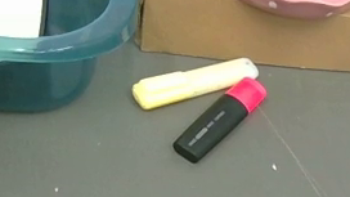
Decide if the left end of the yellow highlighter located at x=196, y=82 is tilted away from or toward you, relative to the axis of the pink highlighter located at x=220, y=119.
Away.
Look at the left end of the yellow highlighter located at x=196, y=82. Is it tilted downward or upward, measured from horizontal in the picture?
Down.
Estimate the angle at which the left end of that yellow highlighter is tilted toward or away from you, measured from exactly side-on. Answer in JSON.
{"direction": "toward", "degrees": 30}
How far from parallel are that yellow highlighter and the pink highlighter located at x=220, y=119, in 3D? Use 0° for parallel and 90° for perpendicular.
21 degrees.
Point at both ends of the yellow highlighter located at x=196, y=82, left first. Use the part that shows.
x=134, y=97 and x=257, y=67
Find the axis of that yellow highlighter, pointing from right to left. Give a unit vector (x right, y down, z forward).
(-0.85, 0.25, -0.46)
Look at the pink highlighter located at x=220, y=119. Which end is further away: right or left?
Right.
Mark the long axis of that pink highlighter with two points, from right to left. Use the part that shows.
x=260, y=82 and x=180, y=155
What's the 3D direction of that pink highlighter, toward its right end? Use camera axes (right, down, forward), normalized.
(0.63, -0.52, 0.58)
